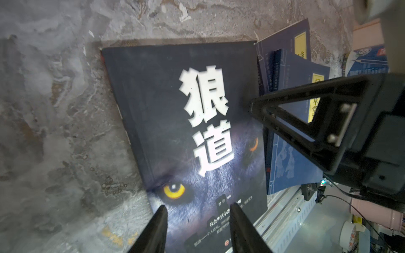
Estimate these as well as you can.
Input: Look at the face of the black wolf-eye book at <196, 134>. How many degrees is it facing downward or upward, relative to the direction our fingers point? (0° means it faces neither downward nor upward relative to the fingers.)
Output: 20° upward
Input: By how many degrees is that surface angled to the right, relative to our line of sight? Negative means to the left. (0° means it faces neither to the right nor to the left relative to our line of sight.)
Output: 29
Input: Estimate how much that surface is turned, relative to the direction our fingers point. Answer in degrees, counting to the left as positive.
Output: -31
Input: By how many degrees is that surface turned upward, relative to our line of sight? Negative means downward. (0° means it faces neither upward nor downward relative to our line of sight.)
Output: -8
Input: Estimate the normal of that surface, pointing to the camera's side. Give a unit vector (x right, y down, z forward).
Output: [0.51, 0.08, -0.86]
